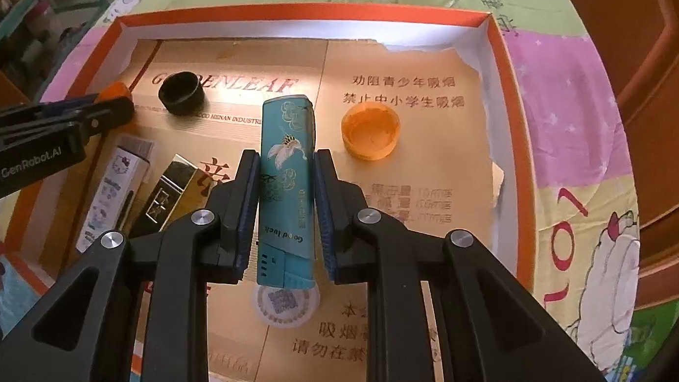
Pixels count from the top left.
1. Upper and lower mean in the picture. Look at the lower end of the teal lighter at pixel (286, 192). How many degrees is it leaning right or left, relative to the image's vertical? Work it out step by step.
Ends: lower (284, 289); upper (288, 95)
Result: Left by 1 degree
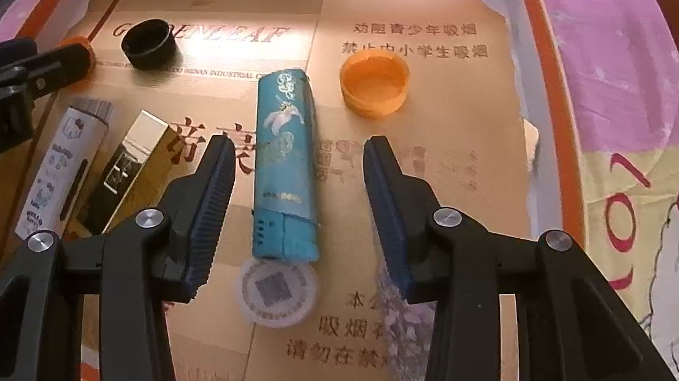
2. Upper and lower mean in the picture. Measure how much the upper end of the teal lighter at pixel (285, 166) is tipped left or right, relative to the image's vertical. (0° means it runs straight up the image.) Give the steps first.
Ends: upper (284, 69); lower (287, 263)
Result: Left by 1 degree
